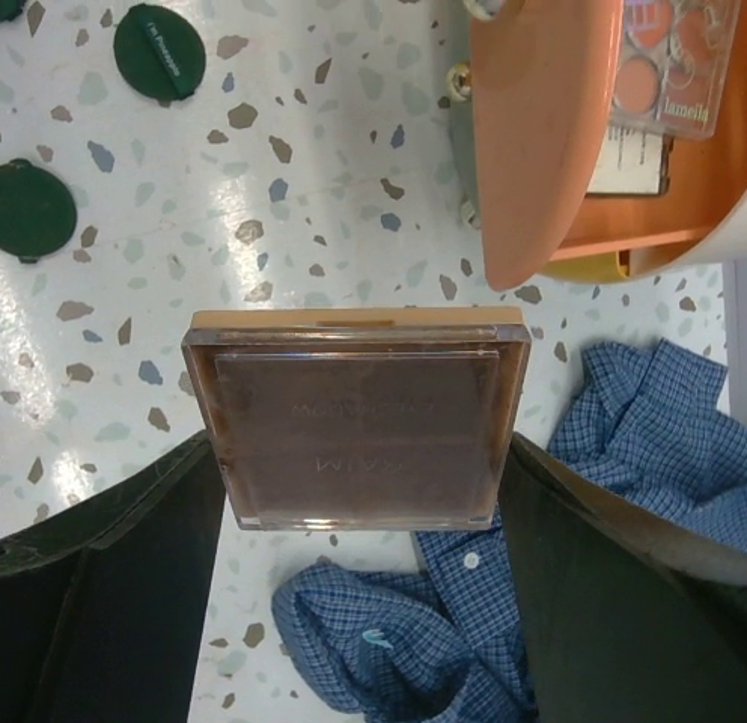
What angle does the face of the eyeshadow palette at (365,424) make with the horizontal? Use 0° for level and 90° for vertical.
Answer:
34°
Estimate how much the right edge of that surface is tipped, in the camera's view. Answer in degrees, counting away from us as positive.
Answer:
-1
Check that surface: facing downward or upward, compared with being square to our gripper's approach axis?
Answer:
up
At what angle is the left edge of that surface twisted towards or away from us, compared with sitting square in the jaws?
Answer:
away by 1°
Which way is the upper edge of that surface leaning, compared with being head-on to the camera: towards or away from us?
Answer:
towards
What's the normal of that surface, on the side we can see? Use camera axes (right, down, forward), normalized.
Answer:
[0.00, 0.64, -0.77]
